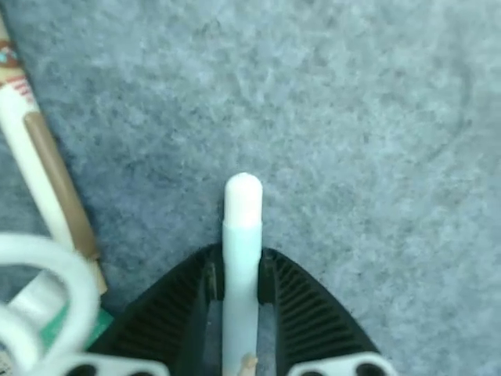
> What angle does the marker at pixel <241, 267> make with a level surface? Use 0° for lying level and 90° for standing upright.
2°.
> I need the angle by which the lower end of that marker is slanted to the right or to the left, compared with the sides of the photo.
2° left.
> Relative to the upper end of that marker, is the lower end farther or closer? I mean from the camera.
Farther.
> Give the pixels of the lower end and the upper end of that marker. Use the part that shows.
<238, 375> and <244, 173>
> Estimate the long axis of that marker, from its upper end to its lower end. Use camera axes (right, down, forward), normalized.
(-0.03, 0.95, 0.30)
